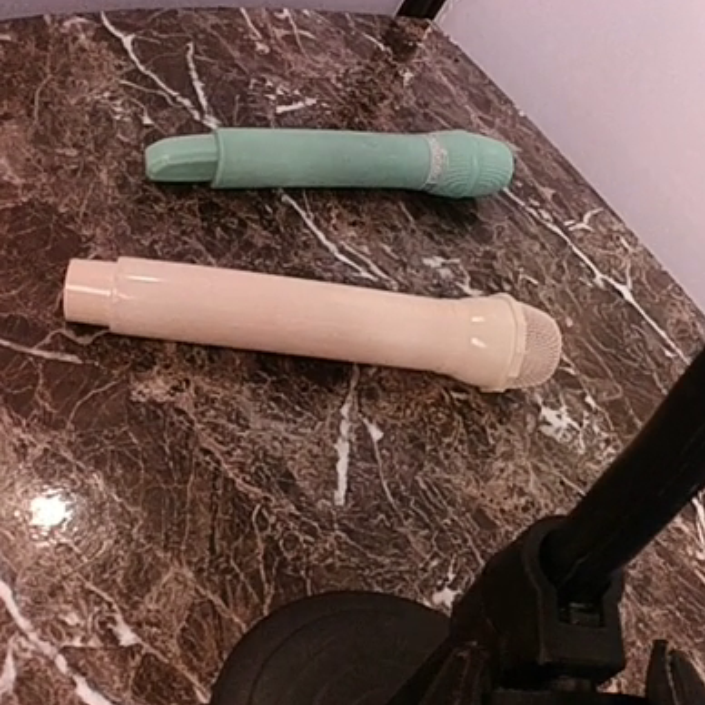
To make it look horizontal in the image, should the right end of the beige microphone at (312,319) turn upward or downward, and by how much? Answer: Turn it up by 8°
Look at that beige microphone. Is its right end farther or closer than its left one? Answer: Farther
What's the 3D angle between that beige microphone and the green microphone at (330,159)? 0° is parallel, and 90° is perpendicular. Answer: 16°
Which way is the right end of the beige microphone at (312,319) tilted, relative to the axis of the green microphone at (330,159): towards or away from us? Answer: Towards
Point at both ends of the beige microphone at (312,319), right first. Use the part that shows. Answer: (560,353) and (64,286)
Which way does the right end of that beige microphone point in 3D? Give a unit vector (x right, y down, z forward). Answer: x=0.95, y=0.11, z=0.28
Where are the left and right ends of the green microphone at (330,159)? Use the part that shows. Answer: (146,156) and (512,173)
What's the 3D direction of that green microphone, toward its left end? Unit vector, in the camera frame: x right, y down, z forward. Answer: x=-0.89, y=0.12, z=-0.44
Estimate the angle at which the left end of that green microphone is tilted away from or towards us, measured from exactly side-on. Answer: Towards by 27°
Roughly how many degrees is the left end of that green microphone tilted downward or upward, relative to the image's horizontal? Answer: Up by 3°
